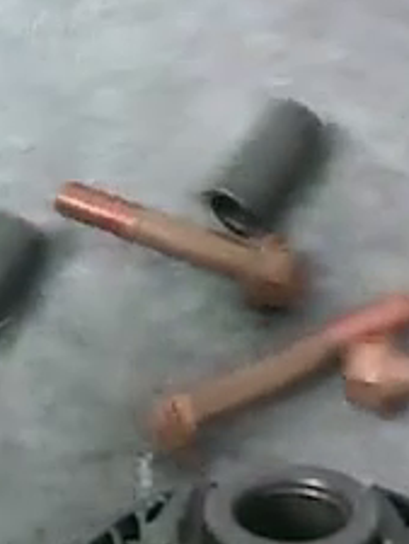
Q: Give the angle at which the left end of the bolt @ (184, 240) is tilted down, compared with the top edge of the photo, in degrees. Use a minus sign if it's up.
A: -20
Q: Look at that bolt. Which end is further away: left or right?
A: the left end
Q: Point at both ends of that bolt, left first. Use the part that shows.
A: (57, 194) and (305, 285)
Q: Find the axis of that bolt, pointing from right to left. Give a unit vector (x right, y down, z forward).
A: [-0.78, -0.30, 0.55]
